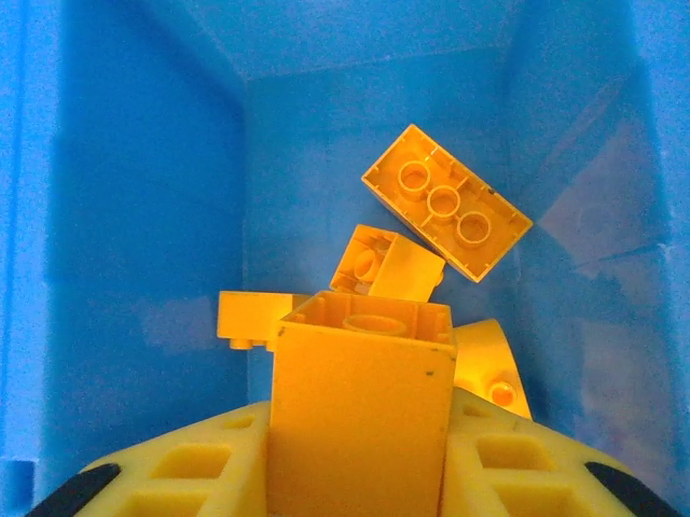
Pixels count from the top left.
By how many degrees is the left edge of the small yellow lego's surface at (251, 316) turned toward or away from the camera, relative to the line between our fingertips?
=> away by 11 degrees
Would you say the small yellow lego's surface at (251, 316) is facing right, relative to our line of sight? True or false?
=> false
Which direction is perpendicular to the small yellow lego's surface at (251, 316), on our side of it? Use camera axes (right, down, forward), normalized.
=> [-0.19, -0.11, -0.98]
